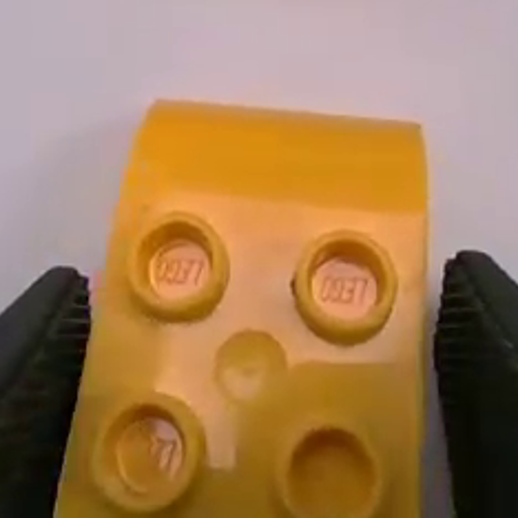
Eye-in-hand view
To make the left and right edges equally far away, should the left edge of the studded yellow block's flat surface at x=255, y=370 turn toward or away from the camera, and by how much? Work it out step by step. Normal (right, down, forward): (-0.04, -0.18, -0.98)
Result: Turn it 3° toward the camera.
